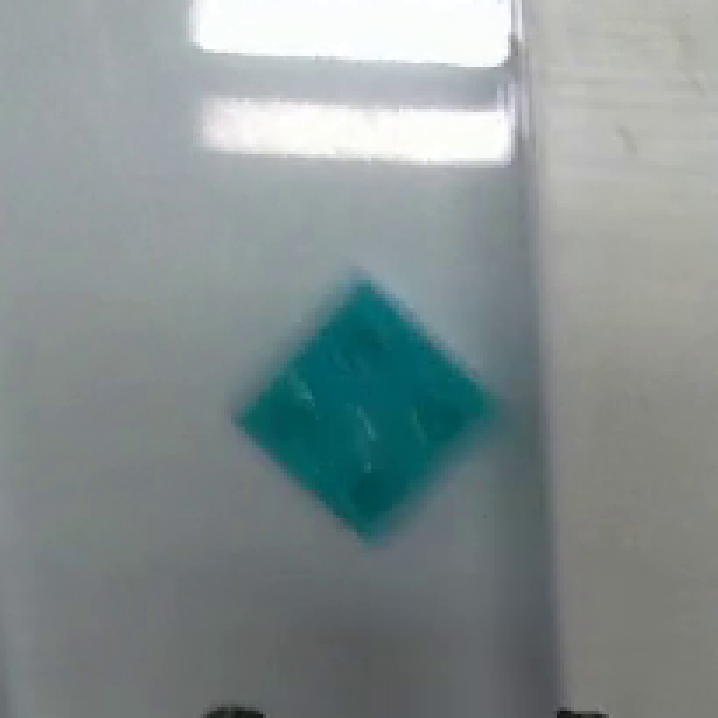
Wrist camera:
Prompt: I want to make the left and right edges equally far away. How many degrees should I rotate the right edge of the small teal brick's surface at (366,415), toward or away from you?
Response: turn it 3° away from me

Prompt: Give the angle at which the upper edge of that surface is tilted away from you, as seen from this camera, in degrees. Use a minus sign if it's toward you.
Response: -2

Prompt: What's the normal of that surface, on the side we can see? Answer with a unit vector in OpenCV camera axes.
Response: [-0.06, 0.00, -1.00]

